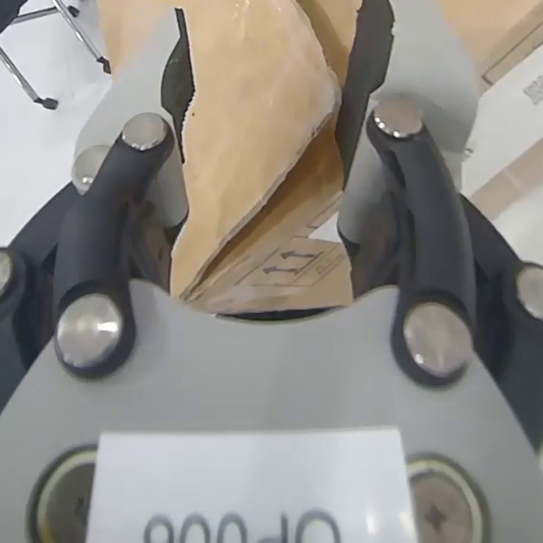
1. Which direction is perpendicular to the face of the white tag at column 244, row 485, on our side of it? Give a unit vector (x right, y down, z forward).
x=-0.01, y=-0.45, z=-0.89
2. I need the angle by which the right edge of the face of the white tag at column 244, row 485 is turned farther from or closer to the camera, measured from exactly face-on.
2° closer
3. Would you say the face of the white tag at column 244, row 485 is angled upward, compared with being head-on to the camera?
Yes
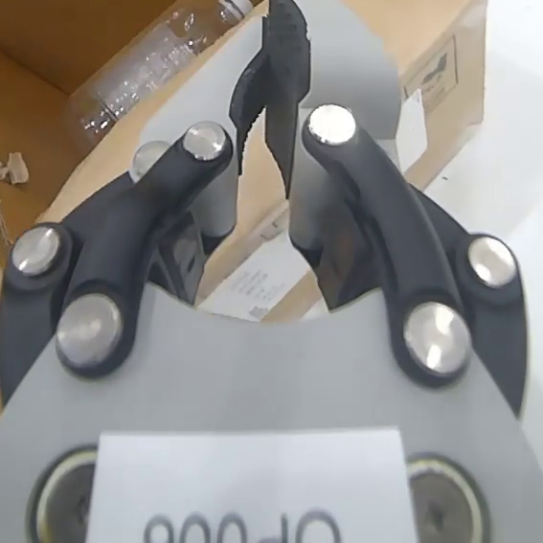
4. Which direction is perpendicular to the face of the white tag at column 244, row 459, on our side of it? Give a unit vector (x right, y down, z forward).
x=0.03, y=-0.55, z=-0.84
